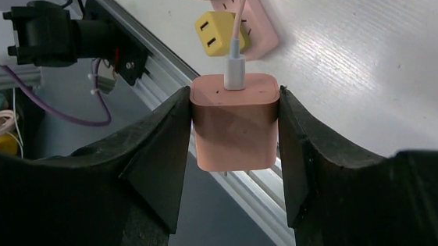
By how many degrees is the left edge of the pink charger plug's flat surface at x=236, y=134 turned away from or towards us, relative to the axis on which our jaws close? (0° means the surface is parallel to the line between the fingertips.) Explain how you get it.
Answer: Normal (right, down, forward): x=-0.08, y=0.62, z=-0.78
Line between the fingertips: x=1.00, y=0.01, z=-0.10
Result: 0°
